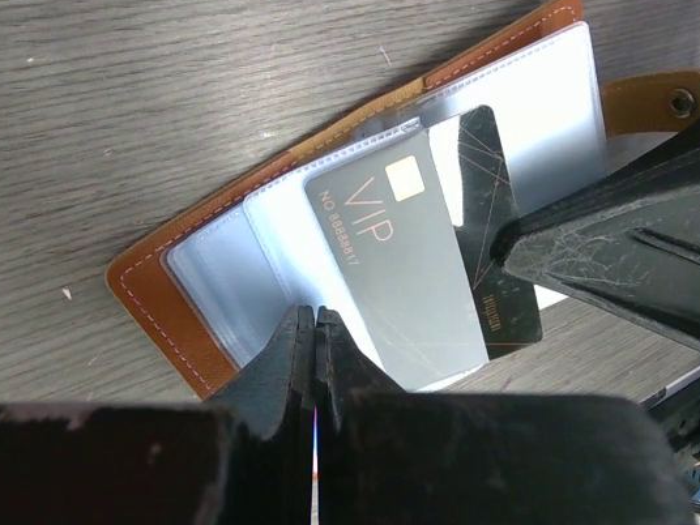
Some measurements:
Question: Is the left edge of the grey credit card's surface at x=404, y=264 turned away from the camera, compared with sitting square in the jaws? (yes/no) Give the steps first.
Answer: Normal (right, down, forward): [0.26, 0.40, -0.88]
Line between the fingertips: [1.00, 0.00, 0.06]
Result: no

